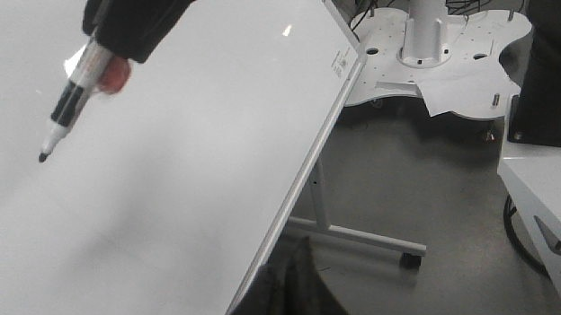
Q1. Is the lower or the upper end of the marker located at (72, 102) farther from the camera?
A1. Lower

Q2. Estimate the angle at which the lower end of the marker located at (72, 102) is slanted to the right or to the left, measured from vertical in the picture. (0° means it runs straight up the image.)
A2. 28 deg left

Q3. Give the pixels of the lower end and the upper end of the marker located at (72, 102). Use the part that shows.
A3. (40, 162) and (103, 43)

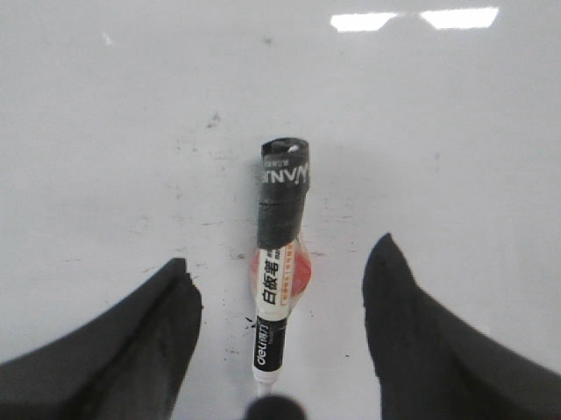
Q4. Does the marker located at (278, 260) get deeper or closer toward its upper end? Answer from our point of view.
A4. Closer

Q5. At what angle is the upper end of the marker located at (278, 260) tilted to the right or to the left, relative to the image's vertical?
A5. 6 deg right

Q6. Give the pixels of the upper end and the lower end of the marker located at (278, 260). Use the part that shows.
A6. (291, 138) and (263, 396)

